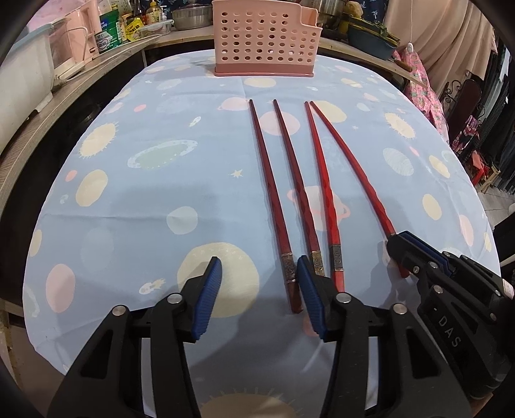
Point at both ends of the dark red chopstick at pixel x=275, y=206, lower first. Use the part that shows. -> x=296, y=313 and x=250, y=99
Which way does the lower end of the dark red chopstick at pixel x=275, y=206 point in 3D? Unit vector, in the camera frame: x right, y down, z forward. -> x=0.14, y=0.86, z=-0.49
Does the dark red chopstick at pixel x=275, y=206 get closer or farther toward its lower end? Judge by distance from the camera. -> Closer.
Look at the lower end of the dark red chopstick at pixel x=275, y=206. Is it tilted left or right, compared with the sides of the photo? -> Right.
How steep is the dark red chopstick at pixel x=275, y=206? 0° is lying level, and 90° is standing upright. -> 0°.
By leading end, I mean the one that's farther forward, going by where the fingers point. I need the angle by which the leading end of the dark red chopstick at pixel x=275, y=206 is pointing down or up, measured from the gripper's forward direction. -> 45° up.
